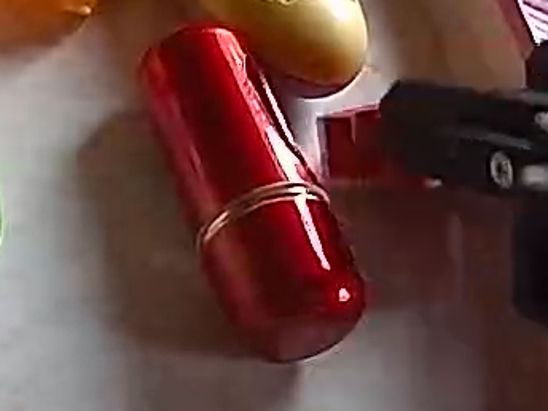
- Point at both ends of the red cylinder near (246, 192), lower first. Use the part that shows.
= (320, 351) and (171, 34)
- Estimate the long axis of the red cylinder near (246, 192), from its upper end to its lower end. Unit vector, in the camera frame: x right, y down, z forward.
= [0.38, 0.80, -0.47]
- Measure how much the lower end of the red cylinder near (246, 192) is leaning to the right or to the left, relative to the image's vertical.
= Right by 25°.
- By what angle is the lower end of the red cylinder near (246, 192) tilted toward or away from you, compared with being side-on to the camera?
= Toward by 30°.
